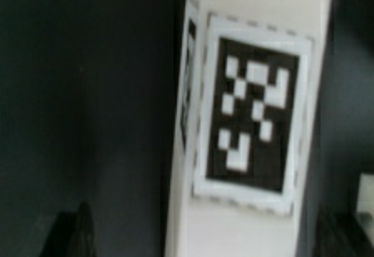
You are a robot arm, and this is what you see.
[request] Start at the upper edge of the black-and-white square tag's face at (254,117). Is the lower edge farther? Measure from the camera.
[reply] Yep
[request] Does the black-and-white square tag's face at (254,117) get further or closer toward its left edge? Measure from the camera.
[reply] Closer
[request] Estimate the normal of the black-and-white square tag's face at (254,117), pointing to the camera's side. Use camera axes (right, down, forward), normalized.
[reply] [0.08, 0.30, -0.95]
